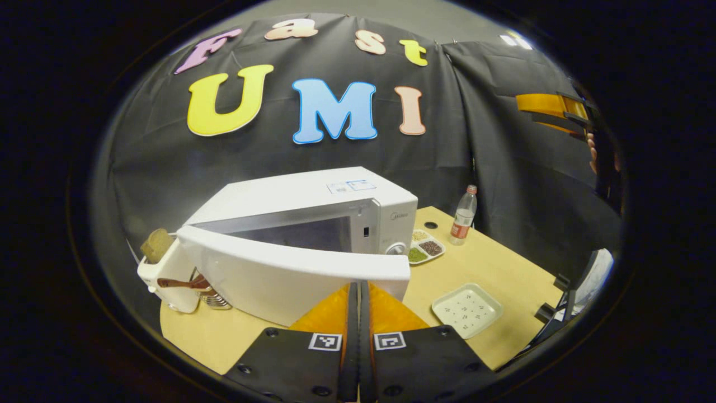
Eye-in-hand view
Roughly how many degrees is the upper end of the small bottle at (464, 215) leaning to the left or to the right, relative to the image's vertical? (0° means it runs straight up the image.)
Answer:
right by 17°
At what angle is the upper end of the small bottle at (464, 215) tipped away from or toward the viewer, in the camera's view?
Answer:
toward by 20°
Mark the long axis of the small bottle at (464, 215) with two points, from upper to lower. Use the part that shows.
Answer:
(472, 184) and (454, 244)
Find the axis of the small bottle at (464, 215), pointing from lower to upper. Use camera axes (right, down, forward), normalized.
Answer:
(0.04, -0.94, -0.34)
